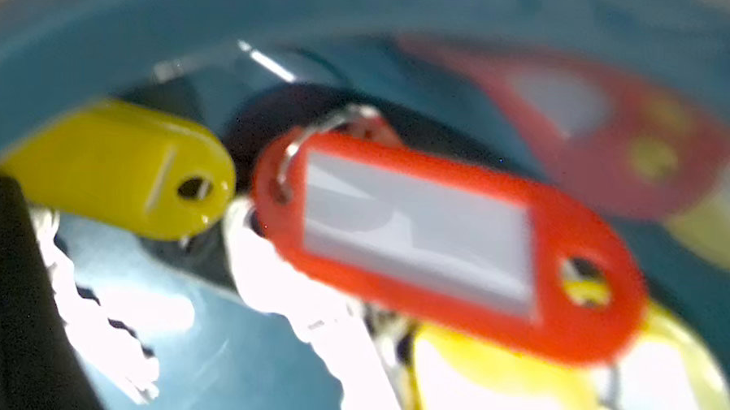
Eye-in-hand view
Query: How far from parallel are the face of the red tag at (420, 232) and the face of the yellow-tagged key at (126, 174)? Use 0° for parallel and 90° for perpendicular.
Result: 24 deg
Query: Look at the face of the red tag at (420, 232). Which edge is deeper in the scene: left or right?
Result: the right edge
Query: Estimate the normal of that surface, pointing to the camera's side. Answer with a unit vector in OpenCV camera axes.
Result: x=0.50, y=0.13, z=-0.85
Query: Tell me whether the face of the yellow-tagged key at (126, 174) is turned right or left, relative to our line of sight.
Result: right
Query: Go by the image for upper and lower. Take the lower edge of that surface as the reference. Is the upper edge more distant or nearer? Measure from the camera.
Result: nearer
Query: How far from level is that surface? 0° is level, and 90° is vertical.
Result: 4 deg
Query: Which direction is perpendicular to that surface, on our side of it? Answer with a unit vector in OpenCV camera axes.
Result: x=0.54, y=0.50, z=-0.68
